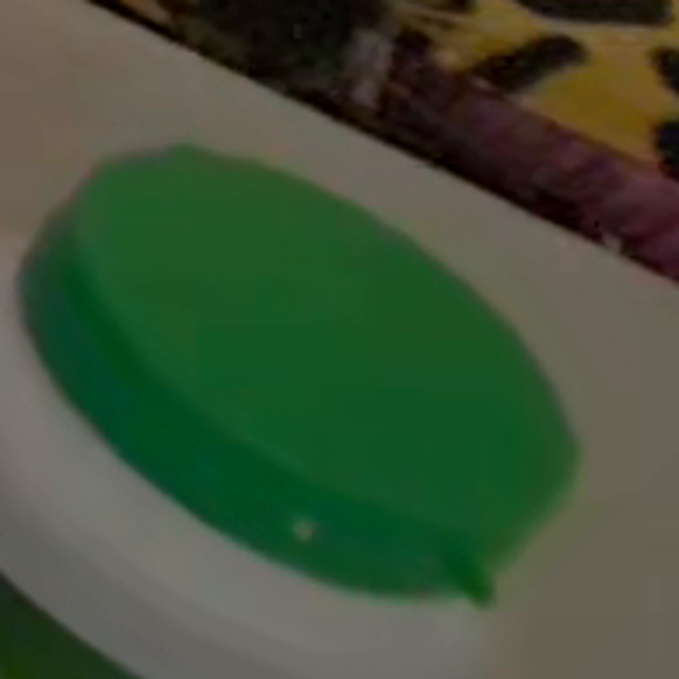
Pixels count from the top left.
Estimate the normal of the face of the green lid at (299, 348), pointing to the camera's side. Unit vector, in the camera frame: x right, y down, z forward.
[0.42, -0.54, -0.72]
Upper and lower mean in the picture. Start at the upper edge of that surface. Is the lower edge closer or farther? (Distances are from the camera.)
closer
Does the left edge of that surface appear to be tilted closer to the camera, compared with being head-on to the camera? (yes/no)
yes
